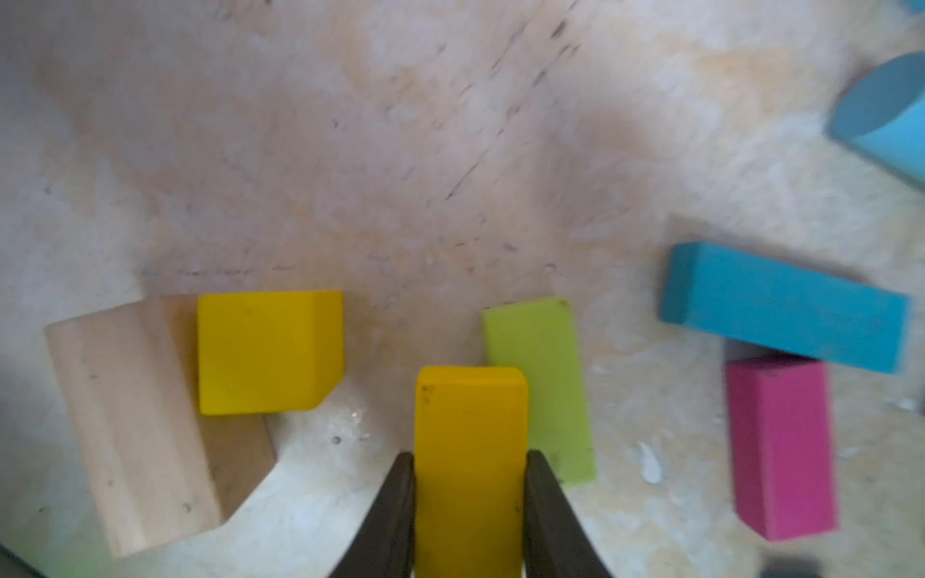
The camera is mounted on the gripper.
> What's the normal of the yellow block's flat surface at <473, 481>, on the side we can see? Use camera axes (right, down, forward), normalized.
[-0.01, 0.04, -1.00]
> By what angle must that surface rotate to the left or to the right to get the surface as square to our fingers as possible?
0°
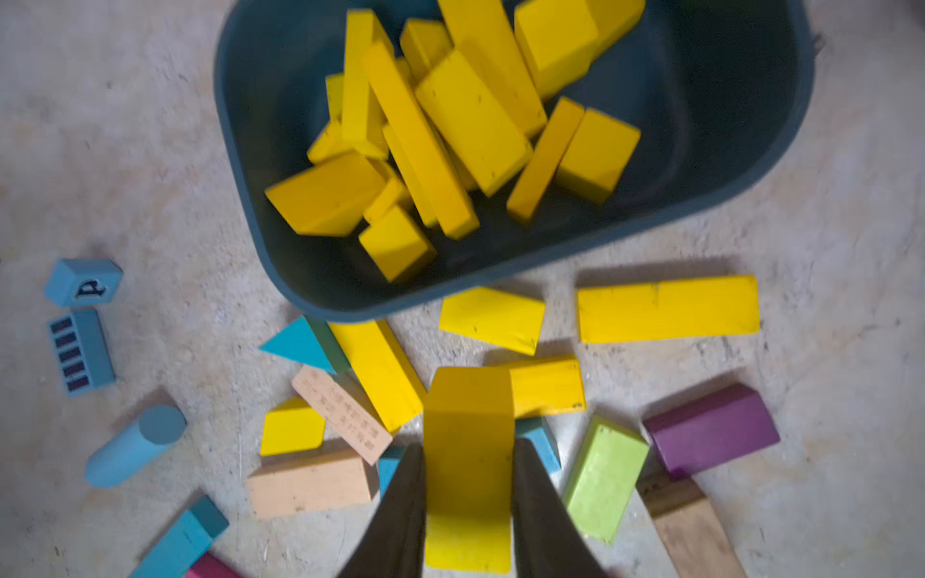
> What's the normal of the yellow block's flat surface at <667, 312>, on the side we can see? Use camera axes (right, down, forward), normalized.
[-0.17, 0.06, -0.98]
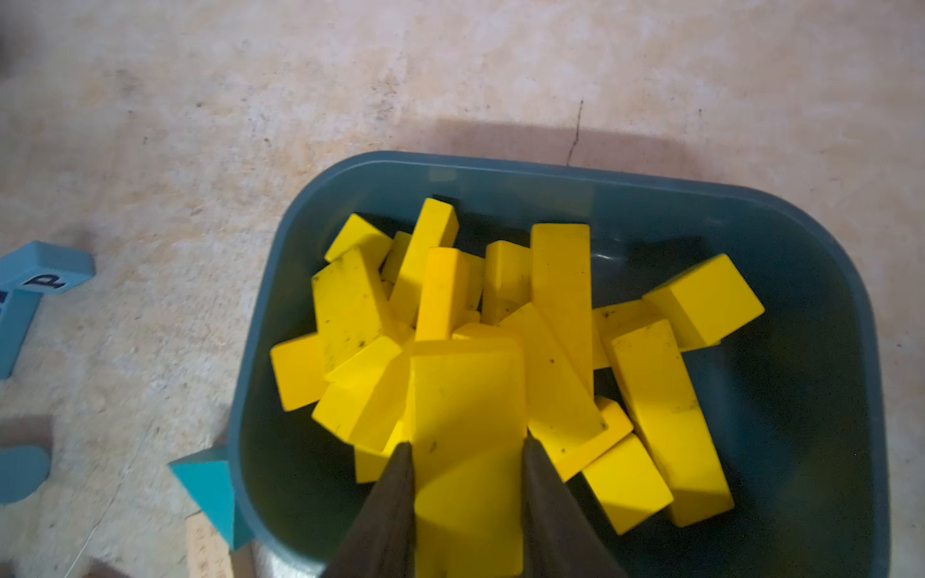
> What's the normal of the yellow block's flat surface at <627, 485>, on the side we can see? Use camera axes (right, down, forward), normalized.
[-0.09, -0.17, -0.98]
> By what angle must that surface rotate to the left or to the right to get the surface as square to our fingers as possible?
Turn it right by 5°
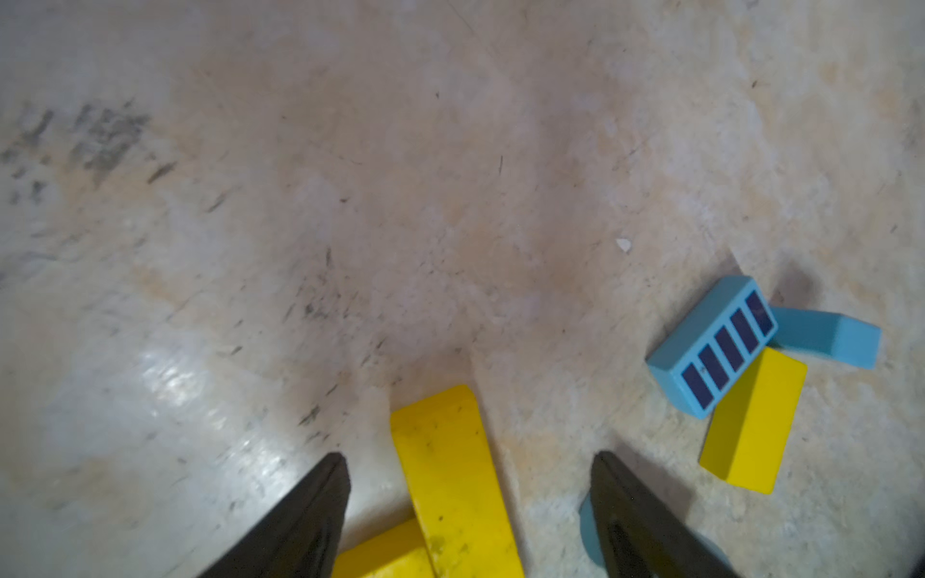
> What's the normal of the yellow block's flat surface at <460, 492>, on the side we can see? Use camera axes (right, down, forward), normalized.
[0.26, 0.06, -0.96]
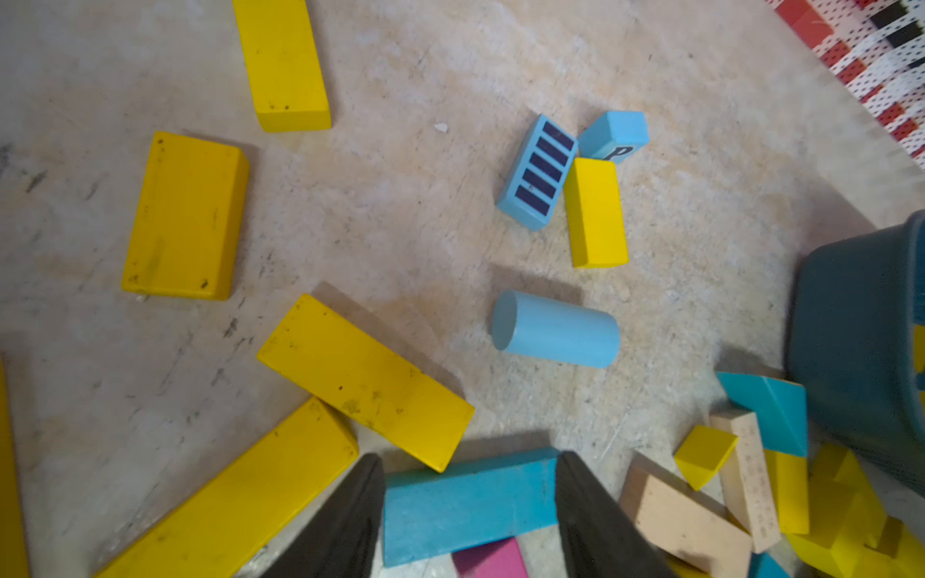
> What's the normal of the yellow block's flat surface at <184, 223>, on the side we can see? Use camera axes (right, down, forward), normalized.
[0.30, -0.15, -0.94]
